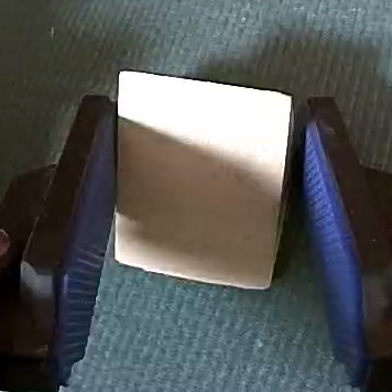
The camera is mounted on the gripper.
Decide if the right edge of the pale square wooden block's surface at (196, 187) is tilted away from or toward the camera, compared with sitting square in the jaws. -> toward the camera
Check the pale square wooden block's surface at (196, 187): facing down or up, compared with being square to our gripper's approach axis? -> up
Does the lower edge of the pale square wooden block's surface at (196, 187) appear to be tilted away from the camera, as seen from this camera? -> yes
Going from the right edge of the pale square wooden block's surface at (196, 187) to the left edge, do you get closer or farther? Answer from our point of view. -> farther
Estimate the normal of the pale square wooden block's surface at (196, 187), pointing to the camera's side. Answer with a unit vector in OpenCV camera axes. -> [-0.26, 0.44, -0.86]
